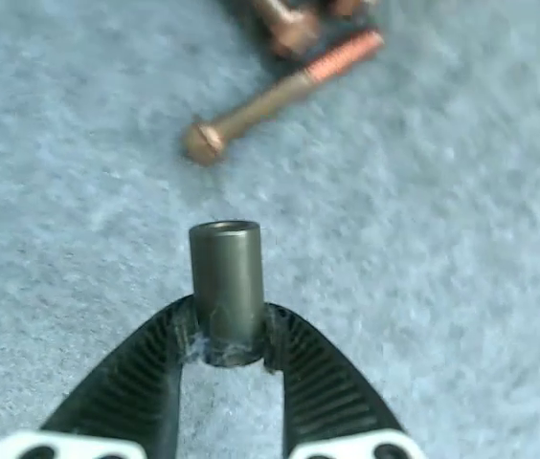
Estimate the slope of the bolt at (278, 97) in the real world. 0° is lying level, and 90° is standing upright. 6°
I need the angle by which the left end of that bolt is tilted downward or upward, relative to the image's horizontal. downward by 31°
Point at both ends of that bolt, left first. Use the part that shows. (186, 153) and (380, 34)
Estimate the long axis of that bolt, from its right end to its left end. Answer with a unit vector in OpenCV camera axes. (-0.86, 0.51, 0.02)
